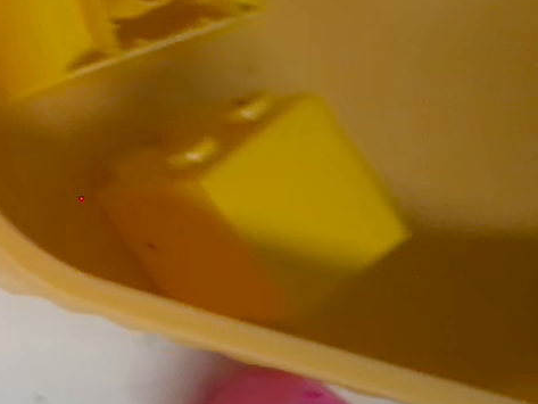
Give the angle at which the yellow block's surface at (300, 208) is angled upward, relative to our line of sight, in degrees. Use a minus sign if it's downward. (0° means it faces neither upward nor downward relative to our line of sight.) 0
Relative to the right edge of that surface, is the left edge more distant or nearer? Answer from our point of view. nearer
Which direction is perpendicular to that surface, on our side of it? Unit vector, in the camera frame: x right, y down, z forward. (0.68, -0.01, -0.73)
